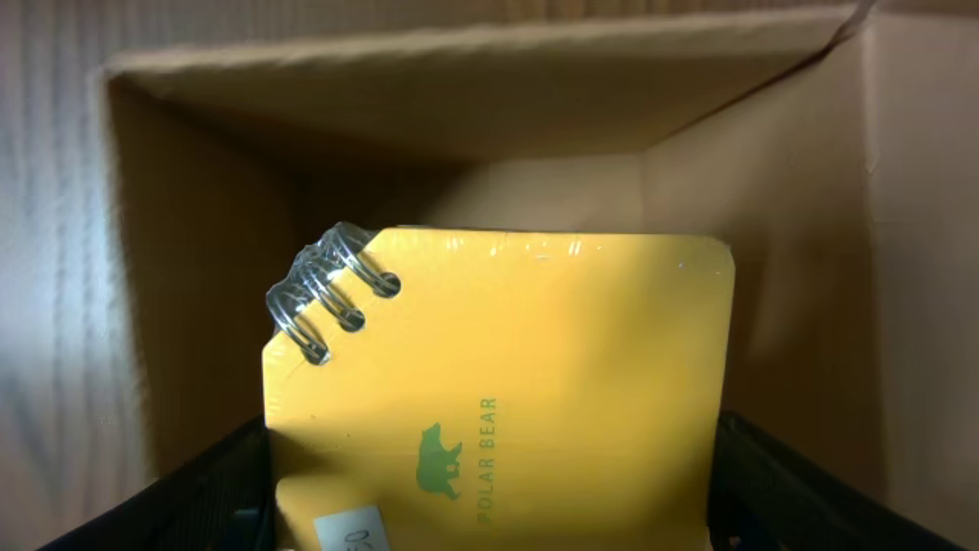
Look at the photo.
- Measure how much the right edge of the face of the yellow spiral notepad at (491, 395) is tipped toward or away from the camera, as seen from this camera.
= away by 3°
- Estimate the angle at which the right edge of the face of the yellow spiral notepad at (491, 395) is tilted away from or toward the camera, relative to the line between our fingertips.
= away by 2°
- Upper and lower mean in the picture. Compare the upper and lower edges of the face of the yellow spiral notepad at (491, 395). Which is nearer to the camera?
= upper
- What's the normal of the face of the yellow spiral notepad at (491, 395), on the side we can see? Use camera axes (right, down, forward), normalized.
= x=0.05, y=0.12, z=-0.99
